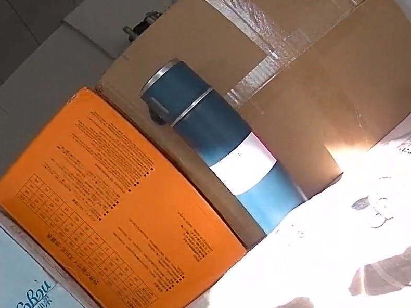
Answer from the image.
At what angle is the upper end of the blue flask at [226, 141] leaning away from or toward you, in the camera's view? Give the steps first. Ends: upper [156, 72]; lower [288, 218]
Axis, lower to upper (right, down, forward): [-0.67, -0.74, -0.08]
Result: toward by 6°
